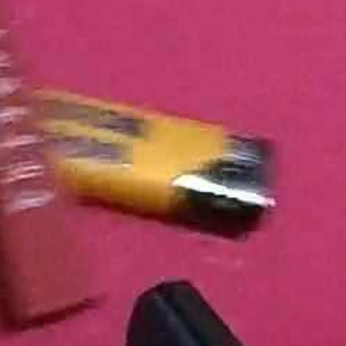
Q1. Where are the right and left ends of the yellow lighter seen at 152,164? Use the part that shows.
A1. 274,198 and 29,129

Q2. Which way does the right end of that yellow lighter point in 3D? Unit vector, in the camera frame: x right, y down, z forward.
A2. [0.94, 0.27, 0.22]

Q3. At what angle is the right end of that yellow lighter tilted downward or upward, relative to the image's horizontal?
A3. 16 degrees down

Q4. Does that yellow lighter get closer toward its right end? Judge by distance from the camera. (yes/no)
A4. no

